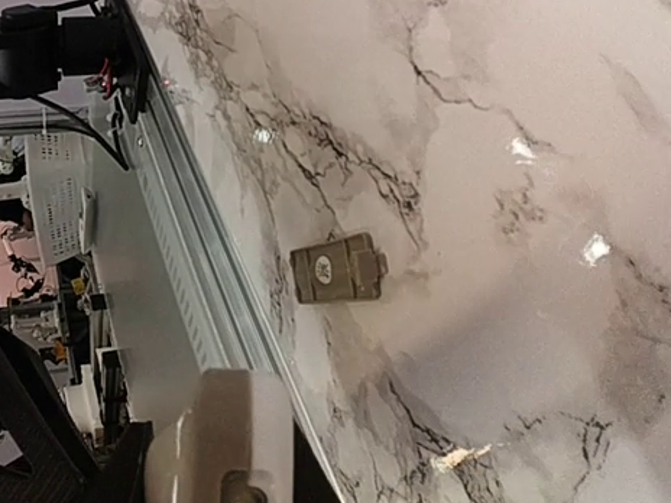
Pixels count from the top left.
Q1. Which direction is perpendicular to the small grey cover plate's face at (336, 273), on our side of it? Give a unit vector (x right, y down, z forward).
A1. [-0.82, 0.14, -0.55]

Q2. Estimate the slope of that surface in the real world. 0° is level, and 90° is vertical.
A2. 1°

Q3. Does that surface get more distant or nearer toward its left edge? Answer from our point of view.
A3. more distant

